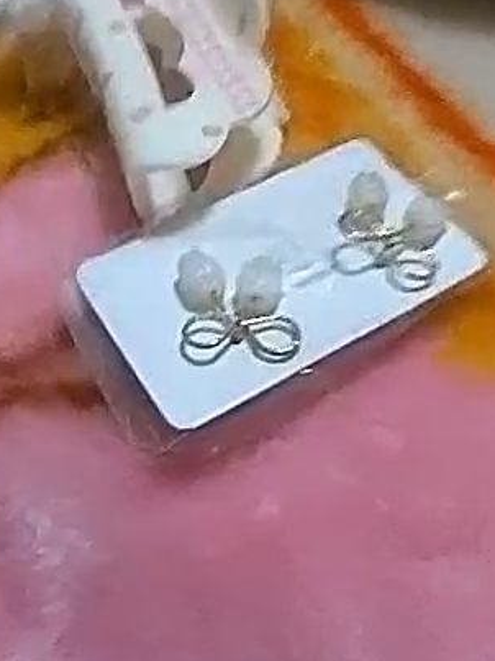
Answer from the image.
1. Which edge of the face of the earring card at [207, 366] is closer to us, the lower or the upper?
The lower edge
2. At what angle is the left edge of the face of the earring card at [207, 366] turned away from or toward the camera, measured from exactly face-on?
5 degrees away from the camera
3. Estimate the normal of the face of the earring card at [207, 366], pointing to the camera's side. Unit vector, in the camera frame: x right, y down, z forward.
[-0.03, -0.55, -0.84]
